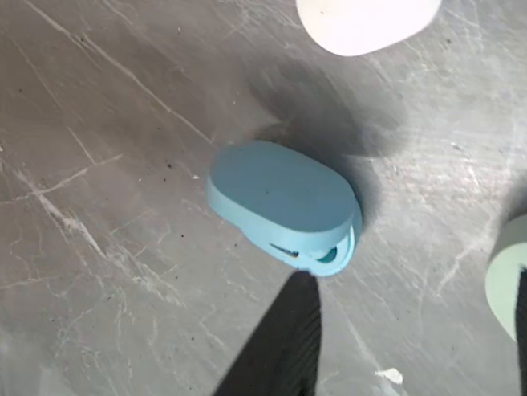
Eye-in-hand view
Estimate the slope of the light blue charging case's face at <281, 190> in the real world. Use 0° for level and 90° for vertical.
84°
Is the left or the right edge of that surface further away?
right
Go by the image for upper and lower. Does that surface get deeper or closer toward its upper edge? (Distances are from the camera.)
deeper
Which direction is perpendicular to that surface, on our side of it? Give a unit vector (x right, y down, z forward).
x=0.13, y=-0.69, z=-0.71
